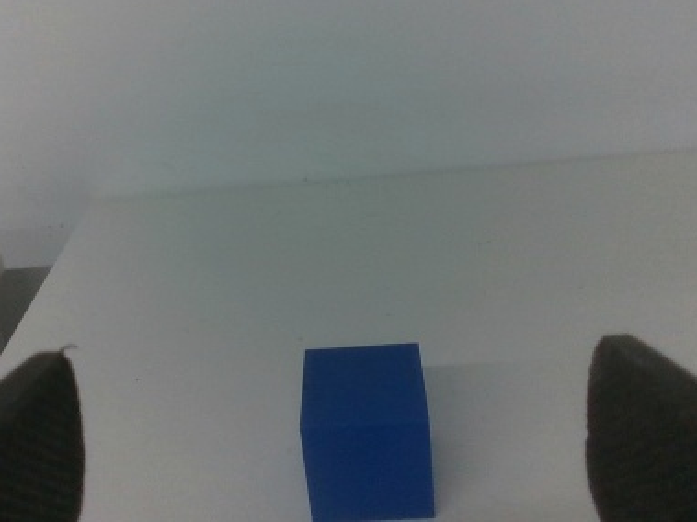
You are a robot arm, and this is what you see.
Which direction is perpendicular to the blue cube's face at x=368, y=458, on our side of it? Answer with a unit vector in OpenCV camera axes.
(0.06, 0.52, -0.85)
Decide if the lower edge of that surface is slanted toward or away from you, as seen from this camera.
away
